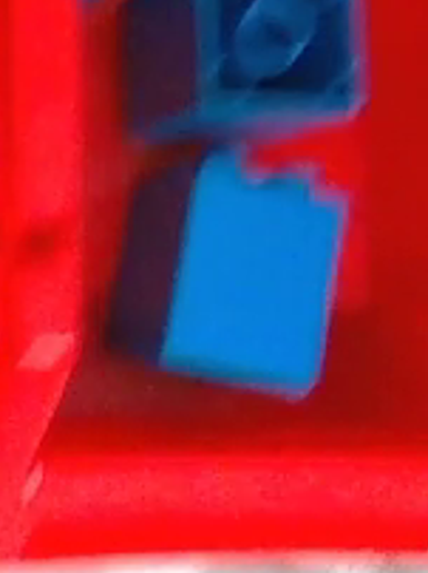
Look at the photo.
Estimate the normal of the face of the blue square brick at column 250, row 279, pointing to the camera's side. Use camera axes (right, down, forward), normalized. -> x=0.46, y=-0.05, z=-0.89
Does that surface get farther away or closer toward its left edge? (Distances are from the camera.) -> closer
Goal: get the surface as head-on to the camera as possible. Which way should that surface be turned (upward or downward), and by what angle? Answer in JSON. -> {"turn": "down", "degrees": 3}
